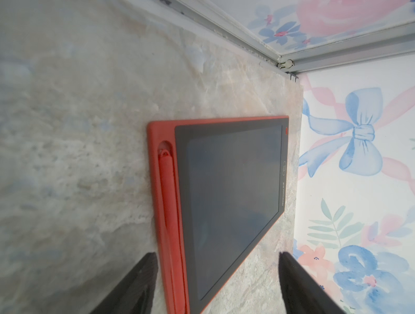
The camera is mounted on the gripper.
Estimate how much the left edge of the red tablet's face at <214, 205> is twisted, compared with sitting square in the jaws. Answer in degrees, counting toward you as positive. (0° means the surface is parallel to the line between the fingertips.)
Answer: 52
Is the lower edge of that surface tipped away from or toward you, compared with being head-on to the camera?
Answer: away
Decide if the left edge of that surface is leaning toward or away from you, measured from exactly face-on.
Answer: toward
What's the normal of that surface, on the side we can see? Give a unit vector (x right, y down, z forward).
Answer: (0.74, 0.10, -0.66)
